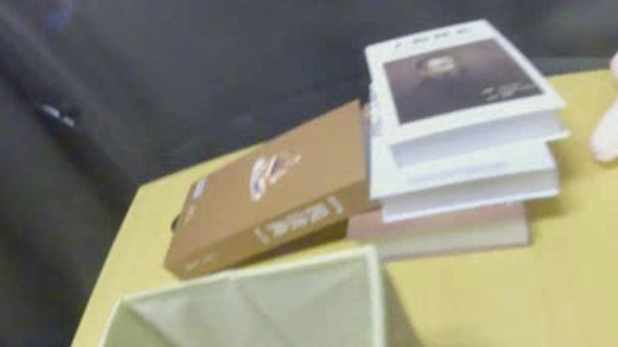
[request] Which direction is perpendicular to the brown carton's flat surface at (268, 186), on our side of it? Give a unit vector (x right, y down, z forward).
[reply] [-0.55, -0.69, -0.46]
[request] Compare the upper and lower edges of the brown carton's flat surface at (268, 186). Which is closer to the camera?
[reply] lower
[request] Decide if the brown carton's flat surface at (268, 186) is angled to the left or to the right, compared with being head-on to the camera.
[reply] left
